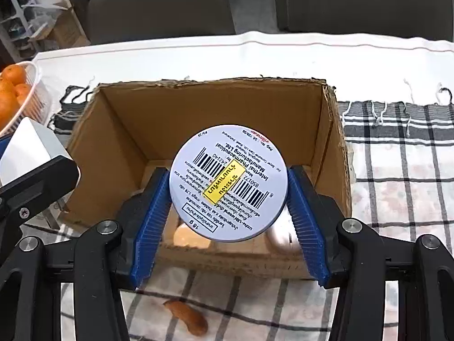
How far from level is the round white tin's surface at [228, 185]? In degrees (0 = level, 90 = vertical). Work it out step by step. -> Normal (right, down, forward): x=-0.11, y=-0.17, z=-0.98
Up: x=-0.15, y=-0.48, z=-0.87
Result: 19°
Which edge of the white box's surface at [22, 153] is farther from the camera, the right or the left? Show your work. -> Normal (right, down, forward): x=-0.32, y=-0.19, z=-0.93
Result: The left edge
